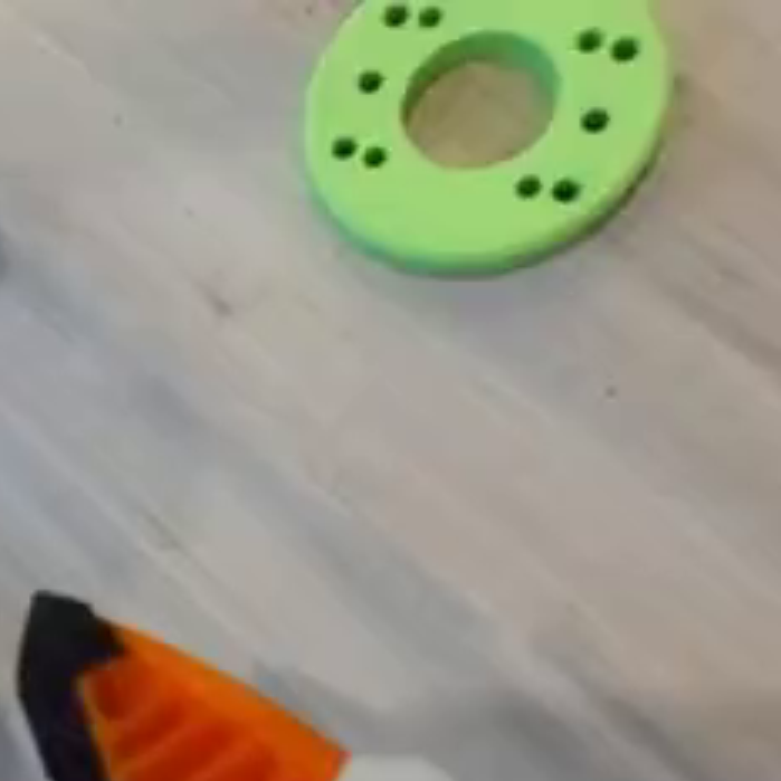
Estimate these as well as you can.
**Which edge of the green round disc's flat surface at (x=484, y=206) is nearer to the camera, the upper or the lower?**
Lower

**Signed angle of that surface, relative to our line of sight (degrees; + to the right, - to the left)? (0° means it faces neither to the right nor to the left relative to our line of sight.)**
3

